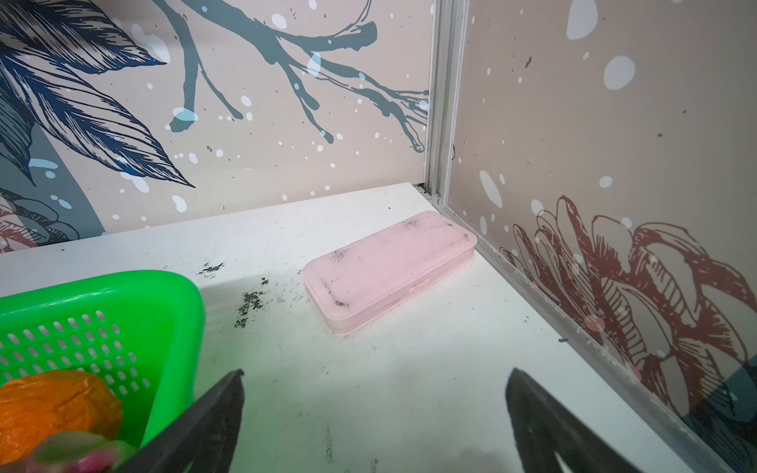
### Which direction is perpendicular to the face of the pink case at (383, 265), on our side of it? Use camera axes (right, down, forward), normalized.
[-0.03, -0.81, -0.58]

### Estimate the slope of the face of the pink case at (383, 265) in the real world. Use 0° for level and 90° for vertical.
1 degree

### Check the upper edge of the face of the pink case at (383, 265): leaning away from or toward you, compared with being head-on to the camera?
away

